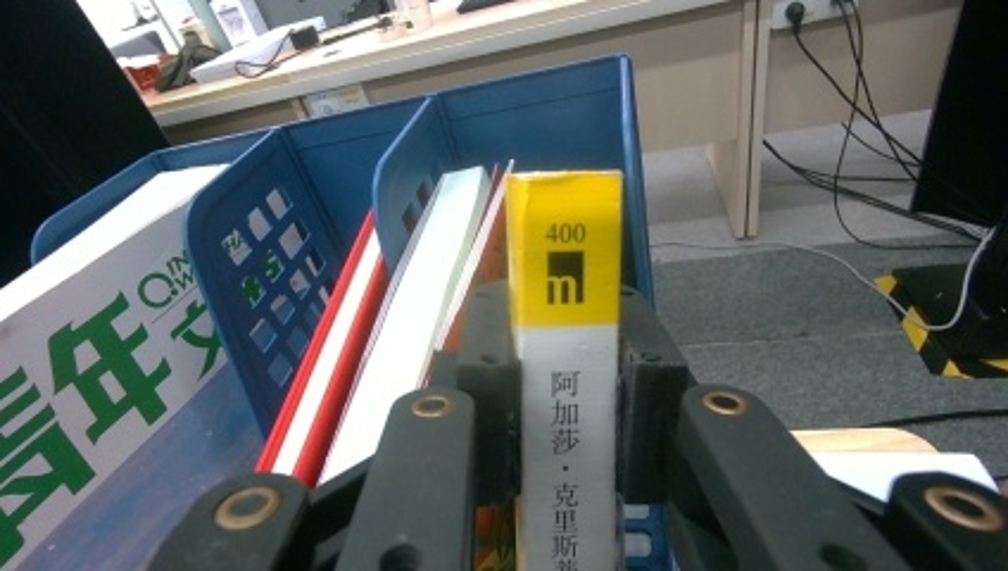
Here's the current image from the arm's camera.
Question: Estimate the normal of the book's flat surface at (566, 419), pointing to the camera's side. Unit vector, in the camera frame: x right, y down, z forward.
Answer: x=0.00, y=0.18, z=-0.98

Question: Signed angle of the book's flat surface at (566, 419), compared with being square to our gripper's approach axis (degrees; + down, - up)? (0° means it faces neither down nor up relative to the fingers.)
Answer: -7

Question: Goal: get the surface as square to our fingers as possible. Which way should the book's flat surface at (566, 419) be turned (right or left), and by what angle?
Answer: 0°

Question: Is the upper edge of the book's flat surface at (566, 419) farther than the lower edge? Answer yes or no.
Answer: no

